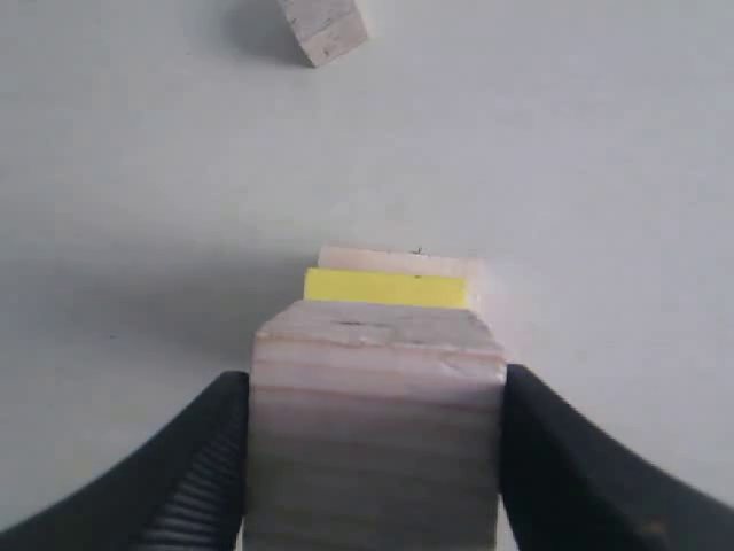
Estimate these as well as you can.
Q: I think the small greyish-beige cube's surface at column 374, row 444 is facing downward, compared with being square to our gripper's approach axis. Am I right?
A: No.
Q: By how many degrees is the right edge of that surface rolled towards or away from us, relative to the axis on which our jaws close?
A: Towards by 5°.
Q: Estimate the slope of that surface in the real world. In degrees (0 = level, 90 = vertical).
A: 8°.
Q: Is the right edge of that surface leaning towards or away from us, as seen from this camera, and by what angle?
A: Towards by 3°.
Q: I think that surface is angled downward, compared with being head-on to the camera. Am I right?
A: Yes.
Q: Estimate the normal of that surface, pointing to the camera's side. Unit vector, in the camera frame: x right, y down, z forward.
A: [-0.07, 0.08, -0.99]
